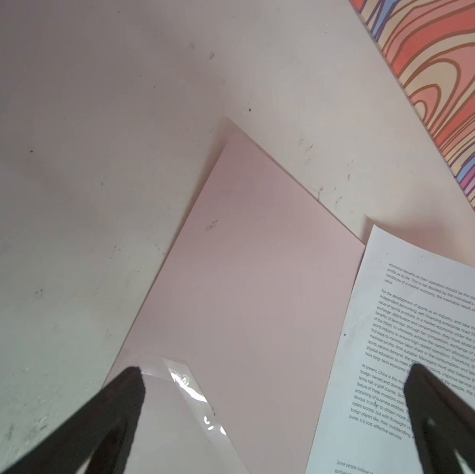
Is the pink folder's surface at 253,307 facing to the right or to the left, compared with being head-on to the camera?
right
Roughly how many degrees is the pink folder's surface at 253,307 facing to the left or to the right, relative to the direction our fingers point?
38 degrees right
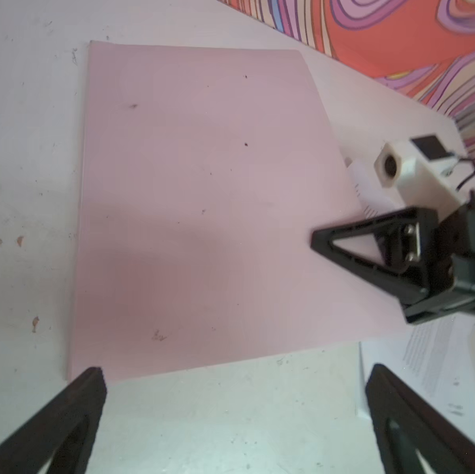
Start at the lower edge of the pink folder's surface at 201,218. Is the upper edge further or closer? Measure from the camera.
further
